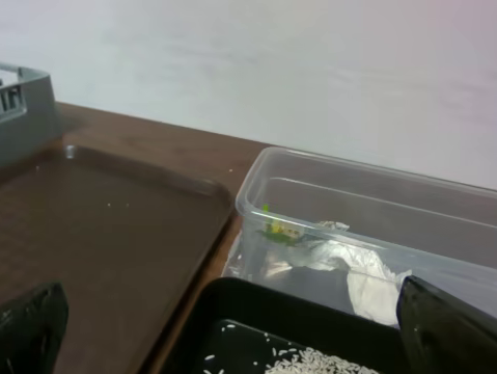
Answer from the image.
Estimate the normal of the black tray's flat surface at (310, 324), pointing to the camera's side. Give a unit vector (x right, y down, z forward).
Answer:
x=-0.26, y=0.31, z=-0.91
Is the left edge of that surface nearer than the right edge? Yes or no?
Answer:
no
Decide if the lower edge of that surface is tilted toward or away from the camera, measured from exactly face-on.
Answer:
away from the camera
